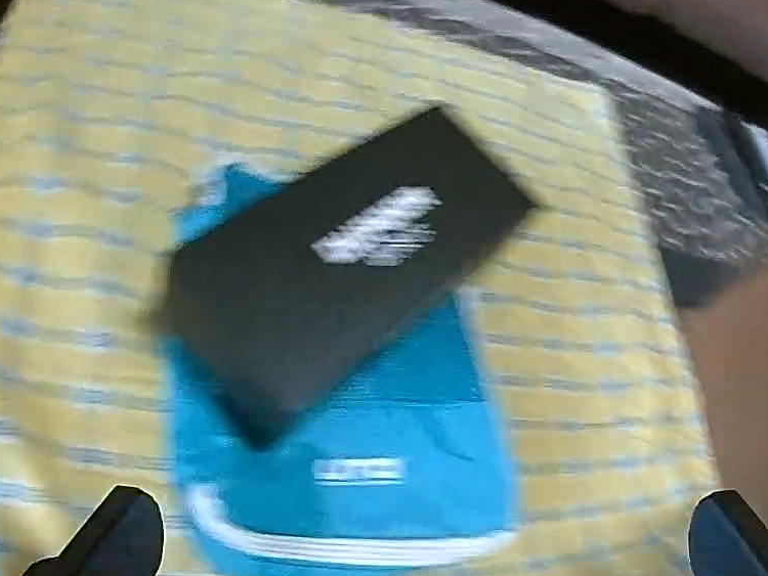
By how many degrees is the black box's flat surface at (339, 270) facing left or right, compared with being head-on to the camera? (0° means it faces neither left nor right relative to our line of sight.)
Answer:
Right by 16 degrees
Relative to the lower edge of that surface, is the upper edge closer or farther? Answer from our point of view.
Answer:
Farther
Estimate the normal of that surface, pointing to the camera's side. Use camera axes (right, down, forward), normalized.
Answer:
[0.31, -0.43, -0.85]
